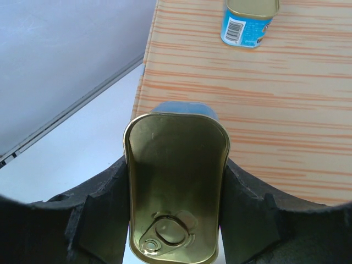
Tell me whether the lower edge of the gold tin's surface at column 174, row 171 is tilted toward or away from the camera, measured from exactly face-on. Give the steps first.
Normal (right, down, forward): x=-0.07, y=0.22, z=-0.97
Result: away

